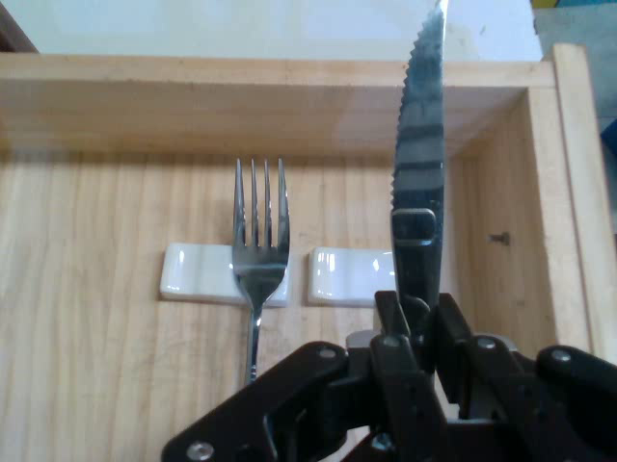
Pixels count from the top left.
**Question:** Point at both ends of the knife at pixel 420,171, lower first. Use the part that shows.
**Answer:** 413,330 and 428,1

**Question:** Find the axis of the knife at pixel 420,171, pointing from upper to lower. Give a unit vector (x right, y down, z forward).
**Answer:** (-0.03, 1.00, 0.09)

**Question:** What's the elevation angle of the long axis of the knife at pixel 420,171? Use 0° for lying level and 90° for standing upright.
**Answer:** 23°.

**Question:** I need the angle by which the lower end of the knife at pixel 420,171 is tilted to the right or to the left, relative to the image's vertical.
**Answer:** Left by 3°.

